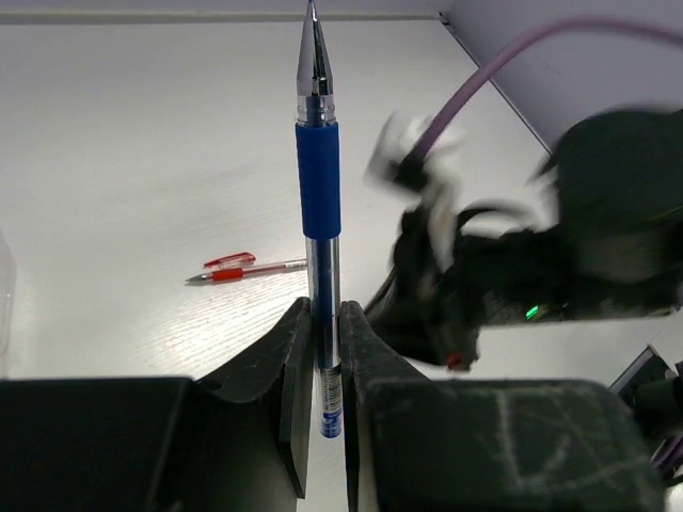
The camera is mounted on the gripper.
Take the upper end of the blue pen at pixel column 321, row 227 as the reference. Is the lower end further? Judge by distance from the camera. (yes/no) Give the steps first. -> Ends: lower column 331, row 437; upper column 310, row 0
Axis, upper to lower (right, down, forward): x=0.02, y=0.85, z=0.53
Result: Yes.
